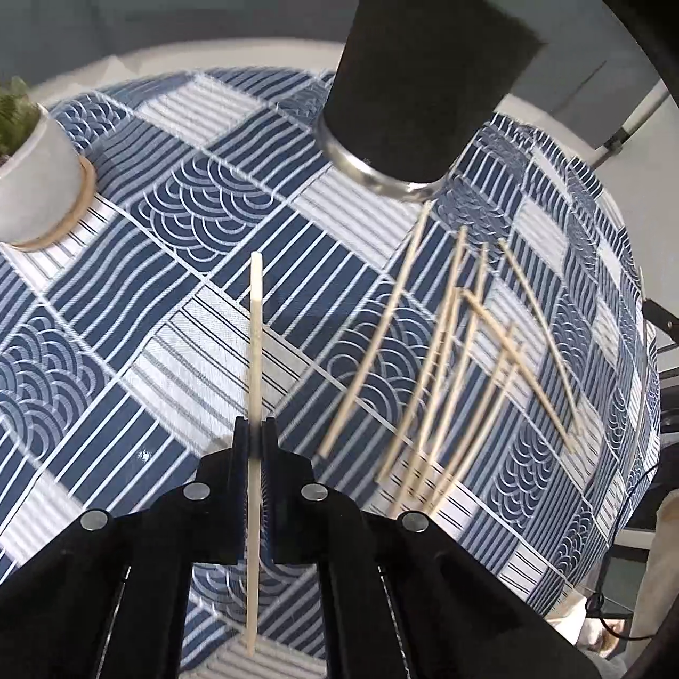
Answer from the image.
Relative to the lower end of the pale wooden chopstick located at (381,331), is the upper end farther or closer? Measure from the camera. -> farther
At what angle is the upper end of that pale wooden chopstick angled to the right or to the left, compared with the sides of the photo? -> 23° to the right
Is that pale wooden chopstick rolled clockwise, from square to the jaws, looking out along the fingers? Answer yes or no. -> yes
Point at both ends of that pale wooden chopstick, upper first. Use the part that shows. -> (428,200) and (320,457)
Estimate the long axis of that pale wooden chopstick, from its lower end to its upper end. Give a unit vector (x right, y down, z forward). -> x=0.41, y=-0.84, z=0.34
